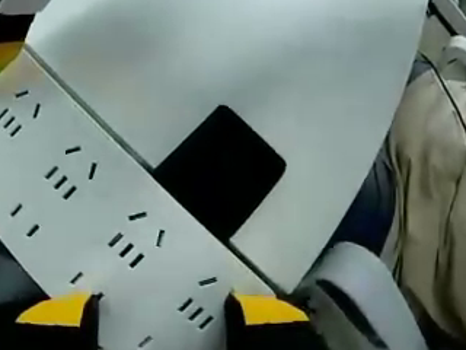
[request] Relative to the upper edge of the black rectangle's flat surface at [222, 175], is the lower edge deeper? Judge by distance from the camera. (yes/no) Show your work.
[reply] Normal (right, down, forward): x=0.30, y=-0.20, z=-0.93
Result: No
